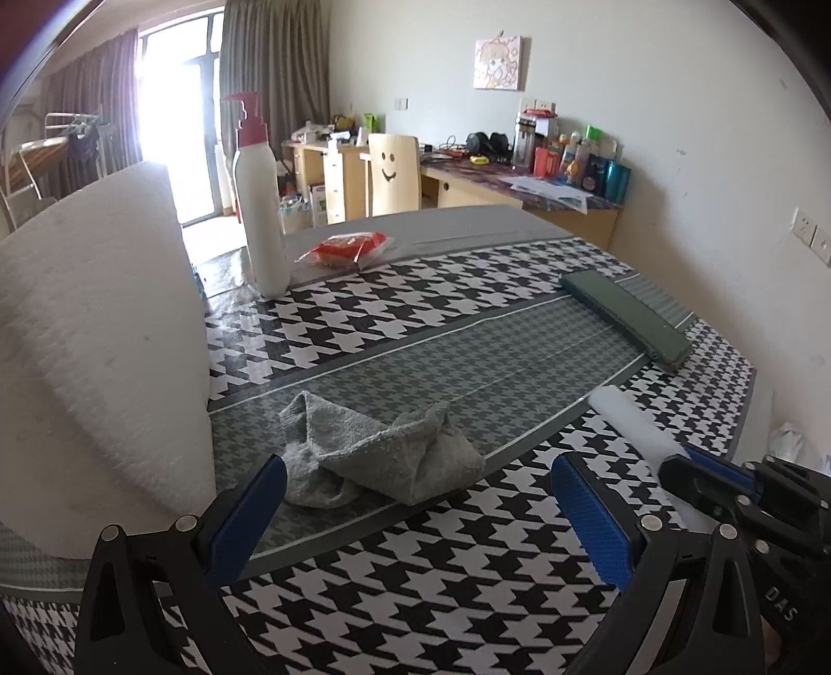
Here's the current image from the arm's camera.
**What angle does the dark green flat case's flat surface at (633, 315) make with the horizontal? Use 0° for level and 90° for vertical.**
0 degrees

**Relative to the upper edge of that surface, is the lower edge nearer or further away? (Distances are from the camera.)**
nearer

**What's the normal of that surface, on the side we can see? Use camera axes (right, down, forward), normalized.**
x=0.04, y=-0.77, z=-0.63

